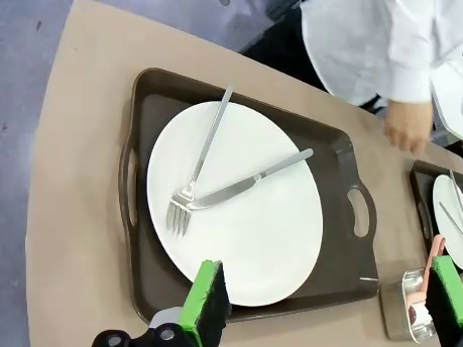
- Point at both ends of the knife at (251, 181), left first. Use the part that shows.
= (190, 211) and (312, 150)
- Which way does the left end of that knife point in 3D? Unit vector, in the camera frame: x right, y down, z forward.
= x=-0.75, y=0.34, z=-0.57
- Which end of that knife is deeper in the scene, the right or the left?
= right
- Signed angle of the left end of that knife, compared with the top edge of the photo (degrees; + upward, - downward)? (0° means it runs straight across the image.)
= -27
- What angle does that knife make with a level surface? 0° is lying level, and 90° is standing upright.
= 5 deg
